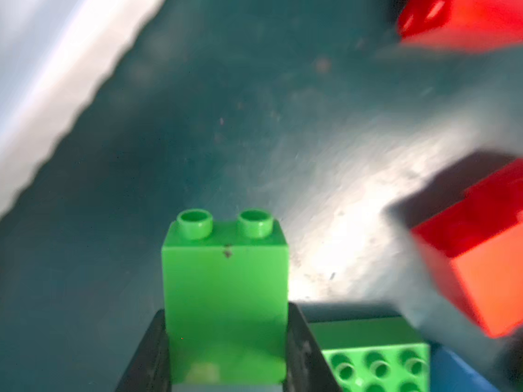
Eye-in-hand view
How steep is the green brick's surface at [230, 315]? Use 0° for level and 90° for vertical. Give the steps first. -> Normal (right, down, forward): [0.10, 0.27, -0.96]
Up: [0.11, 0.31, -0.94]
Result: 2 degrees
